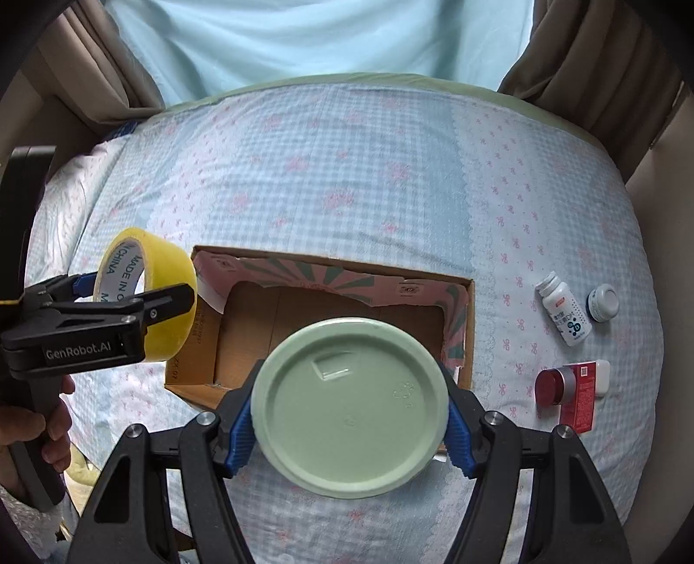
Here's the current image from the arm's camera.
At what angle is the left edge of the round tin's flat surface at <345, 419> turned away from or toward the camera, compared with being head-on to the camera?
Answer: 0°
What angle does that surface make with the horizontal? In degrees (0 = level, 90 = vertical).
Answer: 7°
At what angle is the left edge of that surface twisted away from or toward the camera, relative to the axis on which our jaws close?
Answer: toward by 1°
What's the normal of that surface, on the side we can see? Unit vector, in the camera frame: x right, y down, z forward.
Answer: [0.01, -0.25, -0.97]
